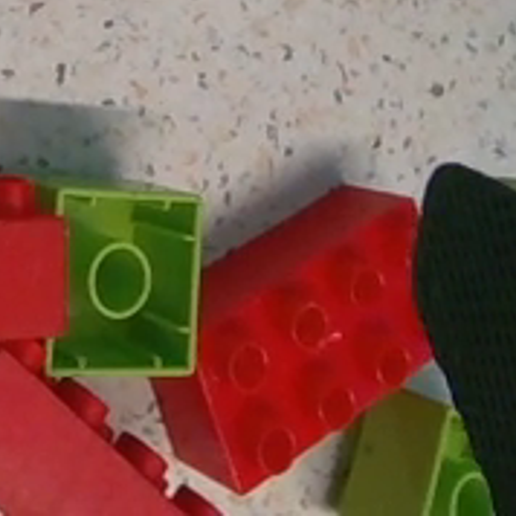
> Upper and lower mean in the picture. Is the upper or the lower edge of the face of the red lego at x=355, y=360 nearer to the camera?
the upper edge
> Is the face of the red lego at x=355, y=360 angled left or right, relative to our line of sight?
right
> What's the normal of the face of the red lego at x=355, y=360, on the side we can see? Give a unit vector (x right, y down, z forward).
[0.61, 0.12, -0.78]
